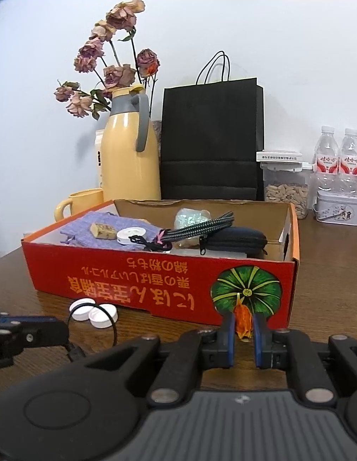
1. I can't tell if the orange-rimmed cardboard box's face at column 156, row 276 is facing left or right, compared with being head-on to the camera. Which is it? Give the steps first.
Normal (right, down, forward): [-0.37, 0.34, -0.86]
Result: left
